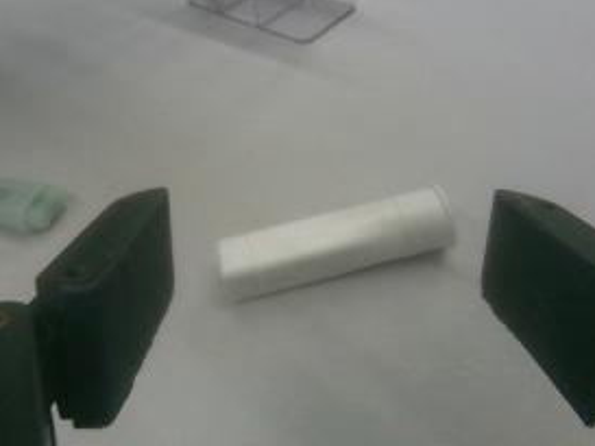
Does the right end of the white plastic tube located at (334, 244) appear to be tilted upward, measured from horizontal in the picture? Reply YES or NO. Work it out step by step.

Ends: right (450, 212); left (222, 275)
Result: YES

